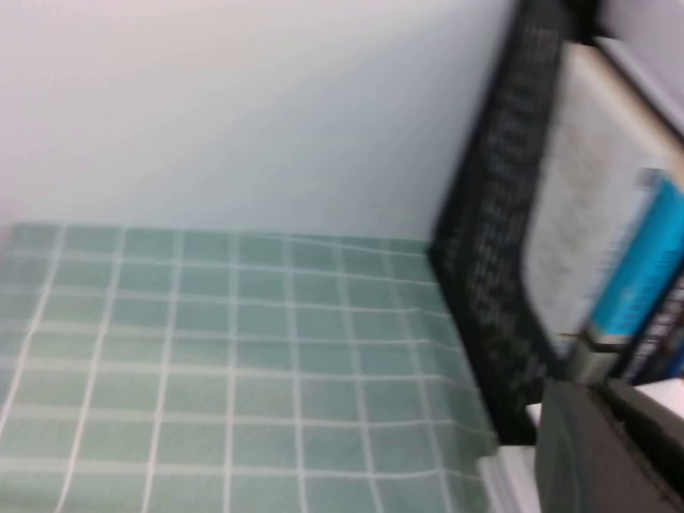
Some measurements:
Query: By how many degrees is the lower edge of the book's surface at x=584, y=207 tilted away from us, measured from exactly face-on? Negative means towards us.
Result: -4
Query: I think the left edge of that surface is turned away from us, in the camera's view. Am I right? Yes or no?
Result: yes
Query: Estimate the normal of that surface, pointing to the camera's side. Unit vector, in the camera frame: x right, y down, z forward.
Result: (-0.98, -0.01, -0.22)
